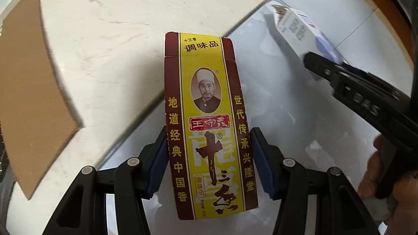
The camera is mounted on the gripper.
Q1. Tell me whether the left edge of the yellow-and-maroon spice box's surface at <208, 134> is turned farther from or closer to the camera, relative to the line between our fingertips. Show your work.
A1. Normal (right, down, forward): [0.16, -0.17, -0.97]
Line between the fingertips: [1.00, 0.01, -0.01]
Result: Closer

